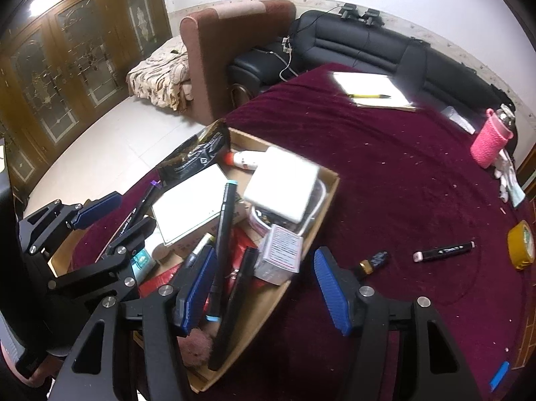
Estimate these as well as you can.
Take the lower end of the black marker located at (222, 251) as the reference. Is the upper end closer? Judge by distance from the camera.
no
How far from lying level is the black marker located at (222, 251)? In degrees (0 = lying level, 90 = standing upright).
7°
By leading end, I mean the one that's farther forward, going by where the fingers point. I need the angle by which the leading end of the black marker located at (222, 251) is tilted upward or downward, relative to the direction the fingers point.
50° up
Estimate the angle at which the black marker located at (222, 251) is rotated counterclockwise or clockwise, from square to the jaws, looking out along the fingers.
6° CW
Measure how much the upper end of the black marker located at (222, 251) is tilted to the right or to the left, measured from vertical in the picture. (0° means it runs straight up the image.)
8° right
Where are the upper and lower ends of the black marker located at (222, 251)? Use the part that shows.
(233, 180) and (213, 321)
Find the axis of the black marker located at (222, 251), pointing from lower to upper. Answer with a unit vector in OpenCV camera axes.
(0.08, -0.91, 0.41)
